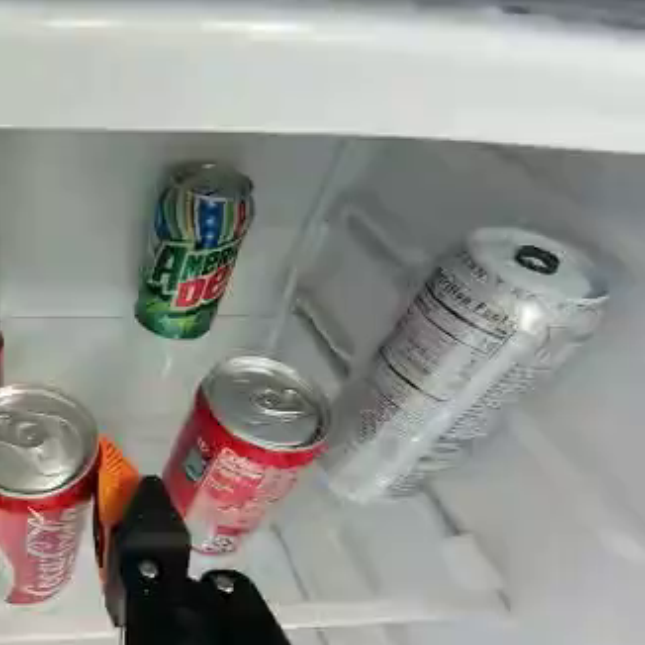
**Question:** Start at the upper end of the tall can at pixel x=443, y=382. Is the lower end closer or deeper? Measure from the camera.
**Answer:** deeper

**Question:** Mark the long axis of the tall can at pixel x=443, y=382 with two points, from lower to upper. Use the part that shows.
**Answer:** x=341, y=496 and x=562, y=241

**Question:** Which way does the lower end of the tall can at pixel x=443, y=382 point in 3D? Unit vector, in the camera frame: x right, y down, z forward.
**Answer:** (-0.38, 0.79, 0.49)

